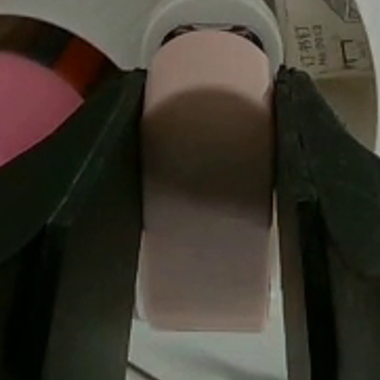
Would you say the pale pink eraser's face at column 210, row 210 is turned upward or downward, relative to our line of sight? Down.
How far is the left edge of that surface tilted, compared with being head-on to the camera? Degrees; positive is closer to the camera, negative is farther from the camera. -2
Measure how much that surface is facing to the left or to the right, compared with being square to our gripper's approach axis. 0 degrees.
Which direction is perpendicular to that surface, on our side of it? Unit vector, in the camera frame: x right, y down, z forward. (-0.05, 0.45, -0.89)
